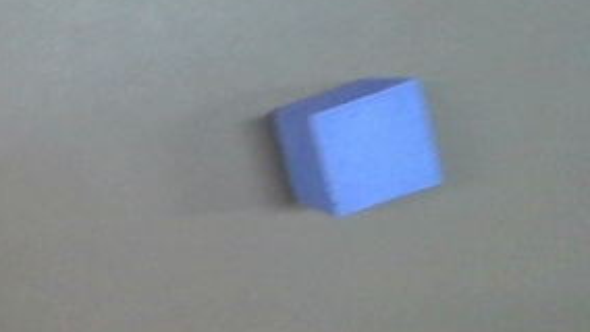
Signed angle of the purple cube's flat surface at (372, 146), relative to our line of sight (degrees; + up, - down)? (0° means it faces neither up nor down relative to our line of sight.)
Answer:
-4
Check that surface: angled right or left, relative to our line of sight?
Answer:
right
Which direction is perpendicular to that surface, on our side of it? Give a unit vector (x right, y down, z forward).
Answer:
x=0.39, y=0.08, z=-0.92
